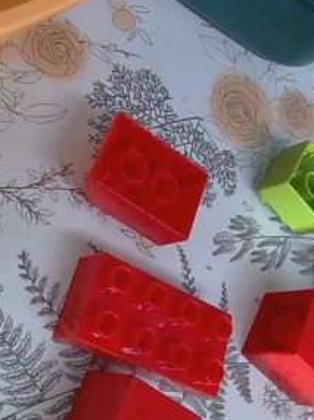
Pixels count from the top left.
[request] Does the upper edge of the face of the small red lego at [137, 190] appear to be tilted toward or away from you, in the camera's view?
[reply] Away
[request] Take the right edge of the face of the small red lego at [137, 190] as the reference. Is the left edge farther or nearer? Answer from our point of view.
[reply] Nearer
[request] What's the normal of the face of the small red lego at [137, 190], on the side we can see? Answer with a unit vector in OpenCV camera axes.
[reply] x=0.54, y=-0.17, z=-0.82
